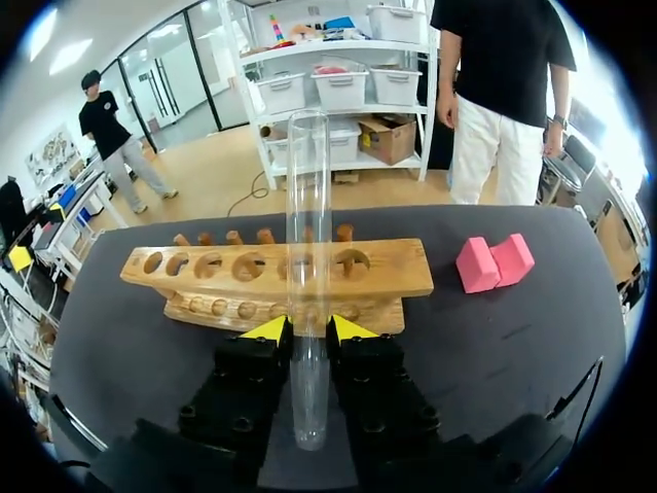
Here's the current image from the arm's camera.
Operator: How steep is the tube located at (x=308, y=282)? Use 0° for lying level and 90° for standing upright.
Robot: 30 degrees
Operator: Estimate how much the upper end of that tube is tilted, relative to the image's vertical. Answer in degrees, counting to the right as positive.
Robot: -1
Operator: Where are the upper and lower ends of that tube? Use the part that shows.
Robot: (x=308, y=110) and (x=312, y=450)
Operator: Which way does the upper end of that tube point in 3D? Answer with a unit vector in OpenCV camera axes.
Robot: x=-0.02, y=-0.99, z=0.13
